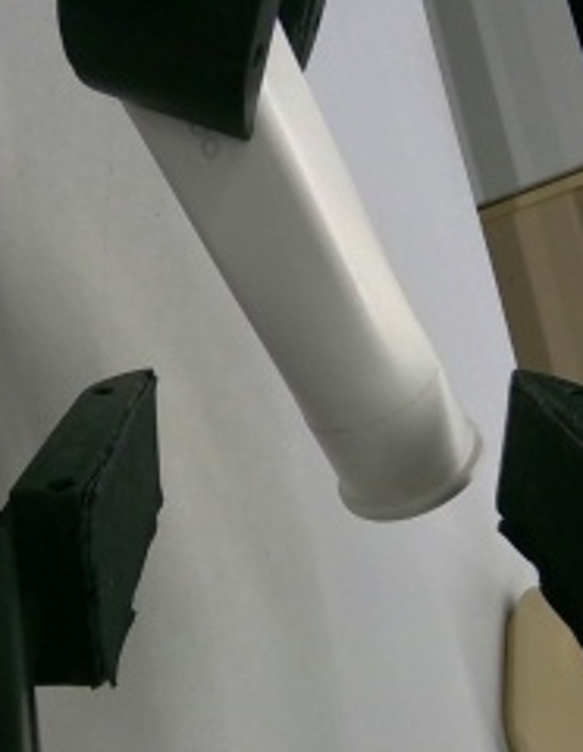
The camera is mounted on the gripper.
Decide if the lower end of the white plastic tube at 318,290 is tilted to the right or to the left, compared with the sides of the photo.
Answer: To the right
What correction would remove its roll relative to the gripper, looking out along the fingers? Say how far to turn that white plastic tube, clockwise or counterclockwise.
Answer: Turn it 29° clockwise
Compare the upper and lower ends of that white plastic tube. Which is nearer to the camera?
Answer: The upper end
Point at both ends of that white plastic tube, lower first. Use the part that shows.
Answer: 432,507 and 197,63
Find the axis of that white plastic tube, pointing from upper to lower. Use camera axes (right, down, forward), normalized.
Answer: [0.47, 0.82, 0.32]
